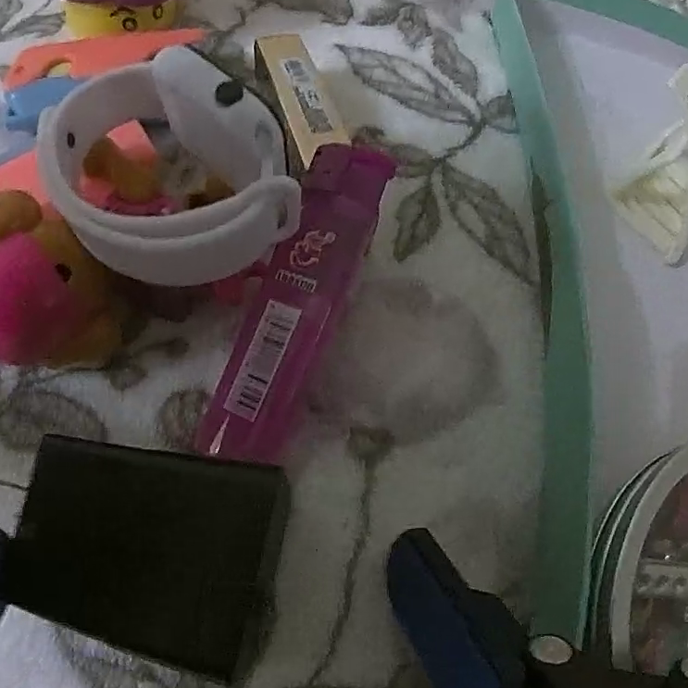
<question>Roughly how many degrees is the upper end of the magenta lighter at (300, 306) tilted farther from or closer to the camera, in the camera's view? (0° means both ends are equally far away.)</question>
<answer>Farther by 8 deg.</answer>
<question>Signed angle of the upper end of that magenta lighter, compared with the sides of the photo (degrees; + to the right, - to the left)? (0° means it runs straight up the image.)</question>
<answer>23</answer>
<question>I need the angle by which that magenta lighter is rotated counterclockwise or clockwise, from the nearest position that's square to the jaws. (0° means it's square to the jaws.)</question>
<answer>CW by 23 deg.</answer>
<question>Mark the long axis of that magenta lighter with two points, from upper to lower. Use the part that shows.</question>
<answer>(365, 145) and (231, 466)</answer>
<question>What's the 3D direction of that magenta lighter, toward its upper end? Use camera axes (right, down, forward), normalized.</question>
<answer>x=0.39, y=-0.92, z=0.09</answer>
